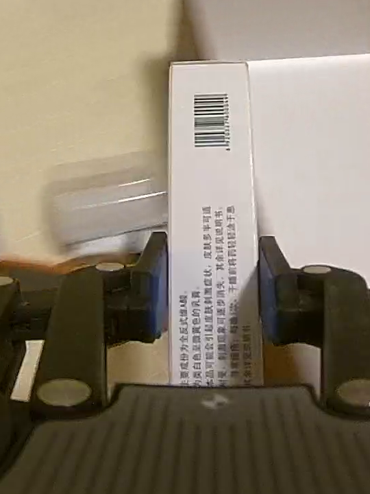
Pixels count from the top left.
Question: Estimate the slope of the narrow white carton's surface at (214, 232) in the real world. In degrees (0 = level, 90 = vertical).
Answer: 16 degrees

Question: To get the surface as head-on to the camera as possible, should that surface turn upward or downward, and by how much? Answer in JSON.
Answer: {"turn": "down", "degrees": 11}

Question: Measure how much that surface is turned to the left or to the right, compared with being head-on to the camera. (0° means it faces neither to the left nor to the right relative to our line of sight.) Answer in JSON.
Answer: {"direction": "none", "degrees": 0}

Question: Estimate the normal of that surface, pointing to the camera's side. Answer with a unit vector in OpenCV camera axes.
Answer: [-0.06, -0.17, -0.98]

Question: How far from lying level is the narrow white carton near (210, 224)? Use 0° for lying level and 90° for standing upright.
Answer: 13 degrees

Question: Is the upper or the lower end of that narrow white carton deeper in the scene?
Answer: the upper end

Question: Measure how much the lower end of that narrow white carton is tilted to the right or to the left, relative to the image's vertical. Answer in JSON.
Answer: {"direction": "right", "degrees": 1}

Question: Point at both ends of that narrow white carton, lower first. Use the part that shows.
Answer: (213, 386) and (207, 61)

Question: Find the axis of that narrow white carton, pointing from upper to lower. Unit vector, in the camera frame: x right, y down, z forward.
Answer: [0.01, 0.99, -0.17]

